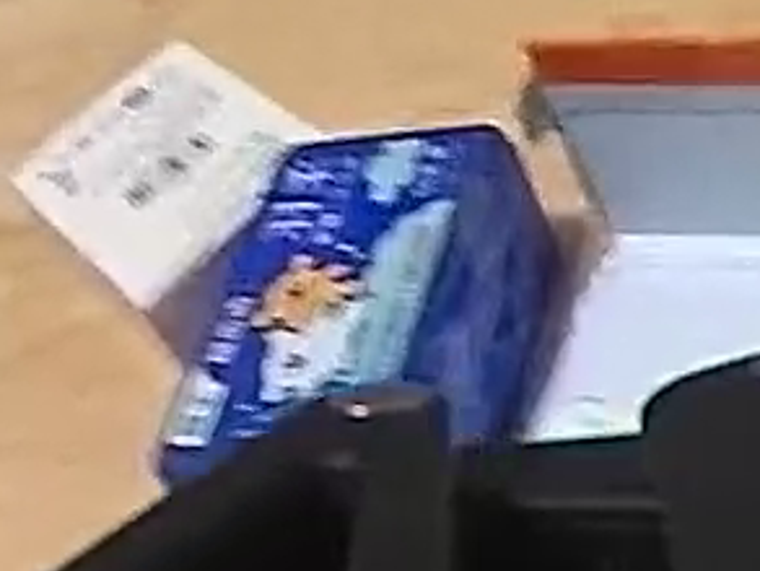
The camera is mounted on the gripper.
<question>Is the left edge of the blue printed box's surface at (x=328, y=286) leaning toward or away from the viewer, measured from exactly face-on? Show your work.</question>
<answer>Normal (right, down, forward): [-0.42, -0.66, -0.62]
Result: away</answer>
